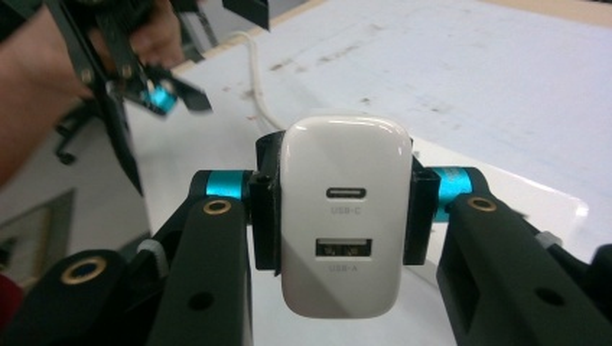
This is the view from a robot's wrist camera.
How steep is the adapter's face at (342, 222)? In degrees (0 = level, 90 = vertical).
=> 54°
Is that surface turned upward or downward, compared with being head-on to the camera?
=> downward
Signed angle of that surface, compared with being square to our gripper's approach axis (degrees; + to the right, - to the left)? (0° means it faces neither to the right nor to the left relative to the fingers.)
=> -3
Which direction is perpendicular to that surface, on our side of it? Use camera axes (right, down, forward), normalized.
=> (-0.04, 0.18, -0.98)
